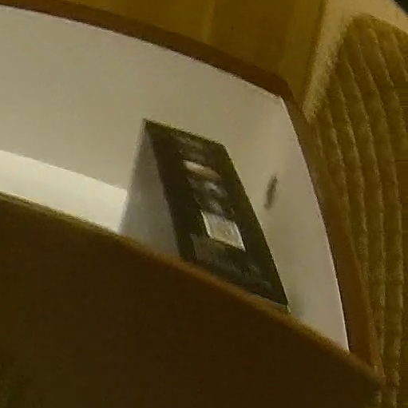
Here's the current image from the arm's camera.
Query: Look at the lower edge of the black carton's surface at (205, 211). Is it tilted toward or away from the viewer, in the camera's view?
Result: Toward
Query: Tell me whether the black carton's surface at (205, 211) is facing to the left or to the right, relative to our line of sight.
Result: Right
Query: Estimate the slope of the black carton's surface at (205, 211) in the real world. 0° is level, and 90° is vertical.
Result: 4°
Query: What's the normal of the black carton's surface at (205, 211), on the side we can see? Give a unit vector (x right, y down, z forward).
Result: x=0.30, y=-0.84, z=-0.45
